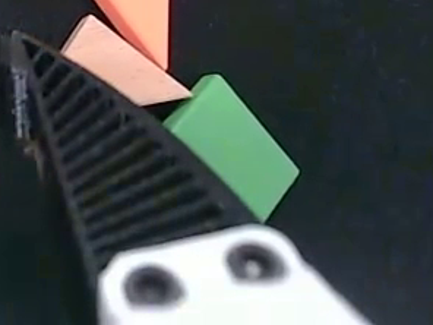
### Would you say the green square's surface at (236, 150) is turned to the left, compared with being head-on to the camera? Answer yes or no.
no

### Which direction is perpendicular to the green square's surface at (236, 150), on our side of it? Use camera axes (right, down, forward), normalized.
x=0.53, y=-0.01, z=-0.85

